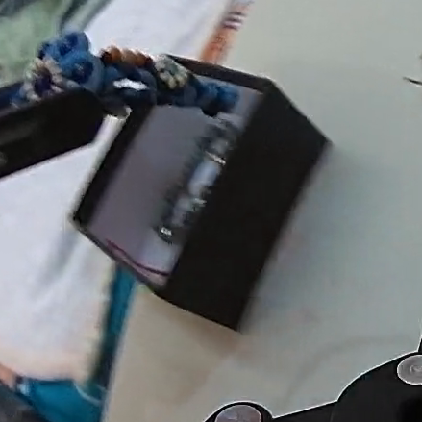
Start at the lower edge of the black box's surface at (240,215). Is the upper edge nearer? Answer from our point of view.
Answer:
yes
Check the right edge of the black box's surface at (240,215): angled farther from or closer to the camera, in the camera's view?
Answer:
farther
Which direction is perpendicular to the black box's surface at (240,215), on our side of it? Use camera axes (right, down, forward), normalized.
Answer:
x=0.59, y=0.29, z=-0.75
